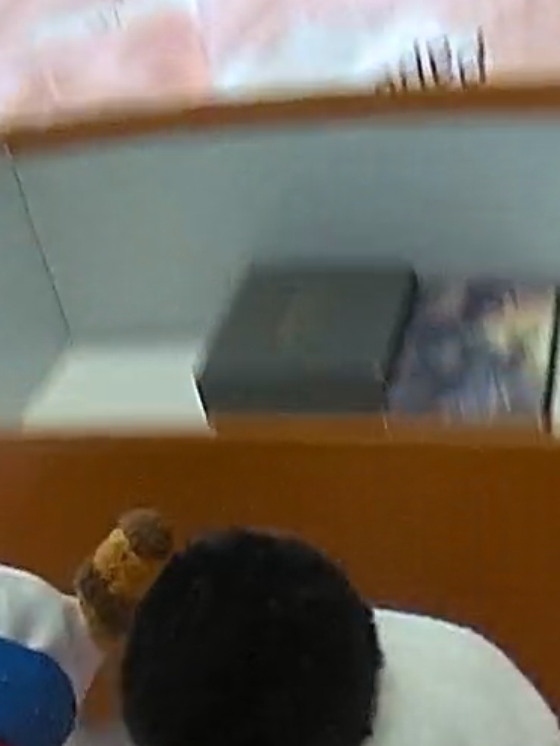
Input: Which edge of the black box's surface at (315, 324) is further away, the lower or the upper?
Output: upper
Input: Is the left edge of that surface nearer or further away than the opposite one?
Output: further away
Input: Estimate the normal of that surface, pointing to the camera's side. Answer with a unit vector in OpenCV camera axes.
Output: x=-0.23, y=-0.78, z=-0.58
